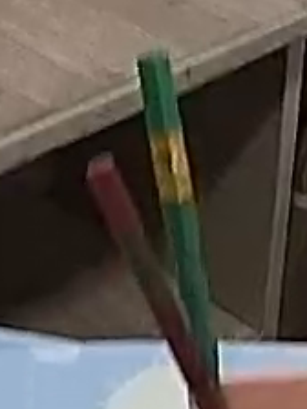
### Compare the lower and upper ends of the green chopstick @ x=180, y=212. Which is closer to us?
The upper end.

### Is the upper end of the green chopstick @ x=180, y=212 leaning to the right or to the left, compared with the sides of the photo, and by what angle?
To the left by 10°.

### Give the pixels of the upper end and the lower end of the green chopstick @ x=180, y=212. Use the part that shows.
x=150, y=50 and x=210, y=374

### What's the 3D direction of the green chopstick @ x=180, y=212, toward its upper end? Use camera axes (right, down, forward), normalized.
x=-0.18, y=-0.94, z=-0.30

